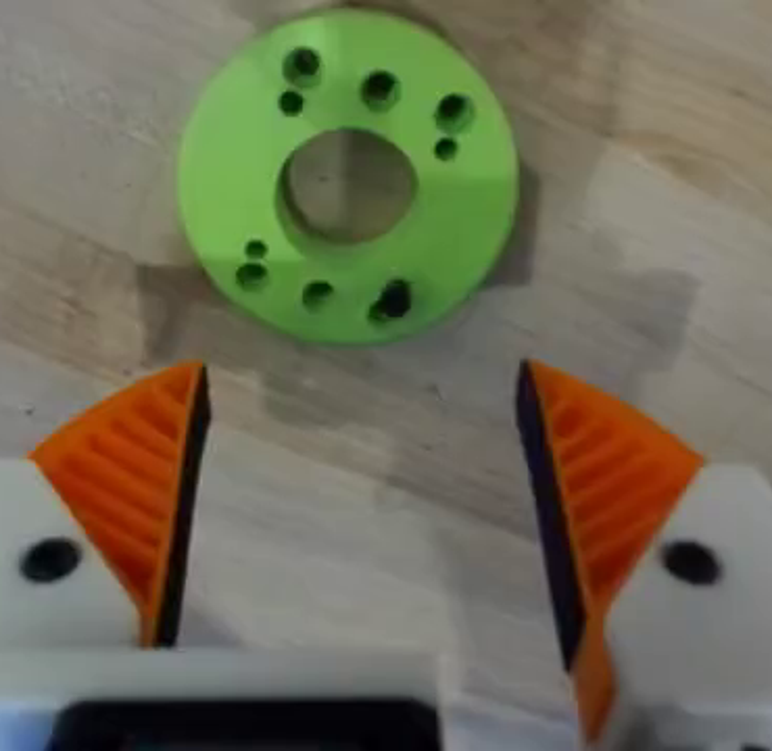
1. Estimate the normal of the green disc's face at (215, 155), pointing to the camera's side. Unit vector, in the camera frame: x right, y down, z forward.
[0.04, 0.53, -0.85]
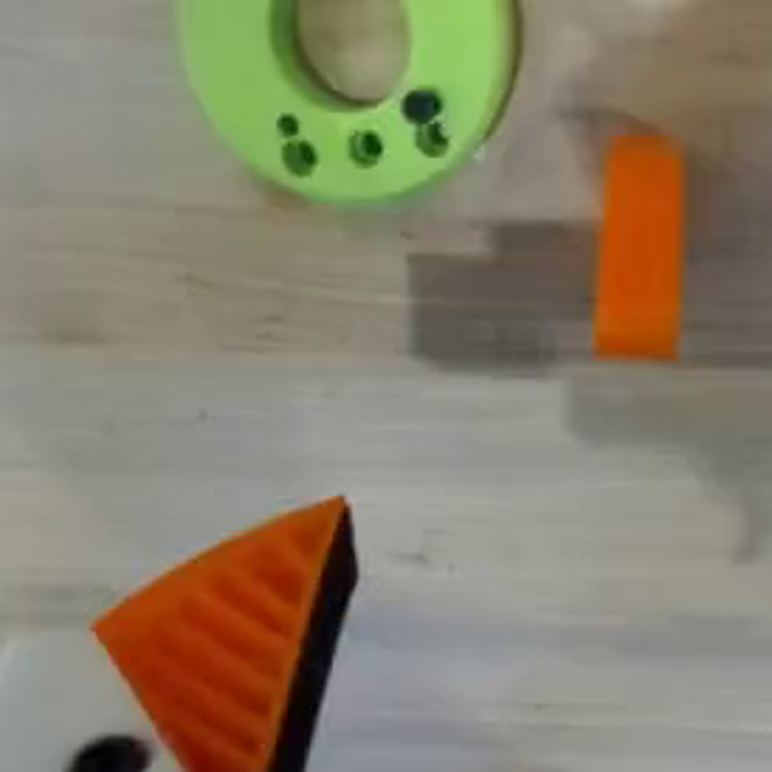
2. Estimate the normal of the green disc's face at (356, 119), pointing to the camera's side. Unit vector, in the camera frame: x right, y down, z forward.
[-0.23, 0.34, -0.91]
